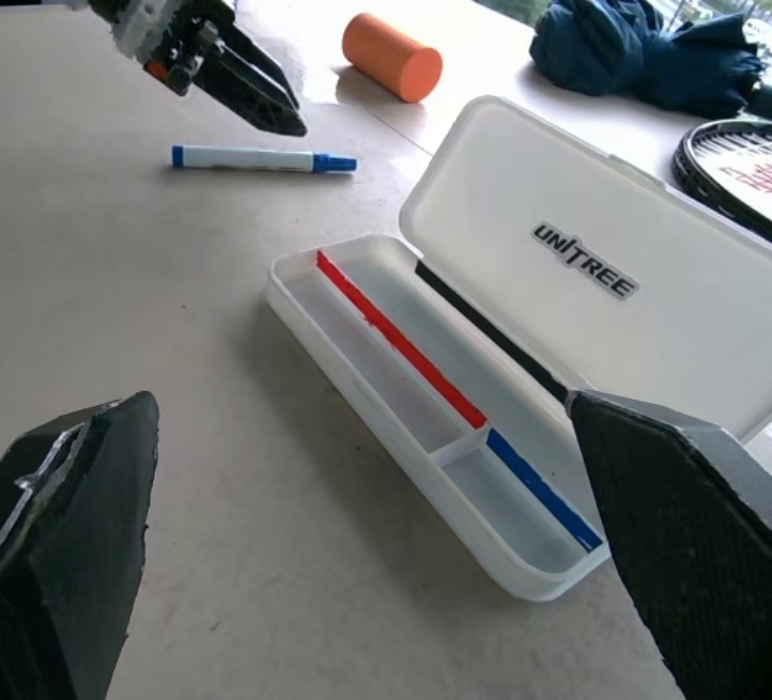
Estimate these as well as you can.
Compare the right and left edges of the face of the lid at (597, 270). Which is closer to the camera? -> The right edge
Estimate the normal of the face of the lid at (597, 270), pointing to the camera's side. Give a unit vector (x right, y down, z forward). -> x=-0.61, y=0.05, z=-0.79
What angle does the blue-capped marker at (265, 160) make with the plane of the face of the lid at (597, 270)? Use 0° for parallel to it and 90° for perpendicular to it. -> 60°
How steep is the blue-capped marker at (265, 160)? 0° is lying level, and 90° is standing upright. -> 4°
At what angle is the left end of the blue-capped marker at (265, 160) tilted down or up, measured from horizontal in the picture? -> Up by 3°
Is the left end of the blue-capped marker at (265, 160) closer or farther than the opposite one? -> Closer
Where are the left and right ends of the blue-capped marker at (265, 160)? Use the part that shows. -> (172, 155) and (357, 165)
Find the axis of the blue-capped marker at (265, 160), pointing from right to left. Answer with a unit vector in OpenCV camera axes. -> x=-0.92, y=0.02, z=-0.39
